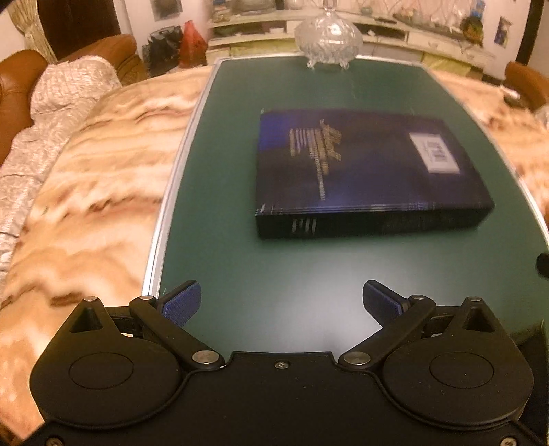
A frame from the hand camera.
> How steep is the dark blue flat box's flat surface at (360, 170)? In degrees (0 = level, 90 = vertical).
0°.
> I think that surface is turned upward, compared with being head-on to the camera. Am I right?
Yes.
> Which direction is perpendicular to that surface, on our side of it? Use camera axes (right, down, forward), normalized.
[-0.05, -0.54, -0.84]
